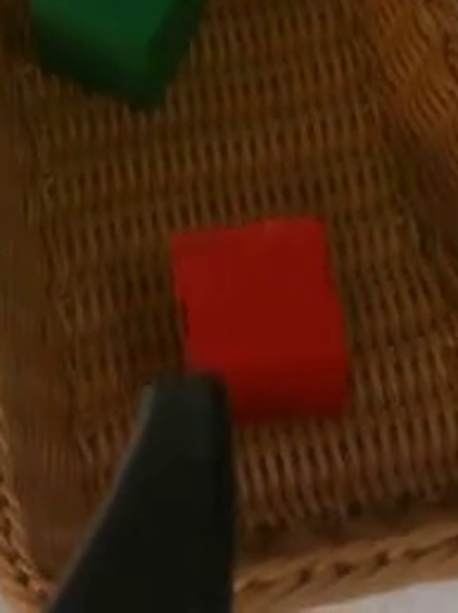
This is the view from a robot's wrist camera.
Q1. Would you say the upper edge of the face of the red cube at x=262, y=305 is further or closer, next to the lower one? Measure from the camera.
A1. further

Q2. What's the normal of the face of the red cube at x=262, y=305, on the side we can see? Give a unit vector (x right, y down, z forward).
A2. x=-0.02, y=-0.40, z=-0.92

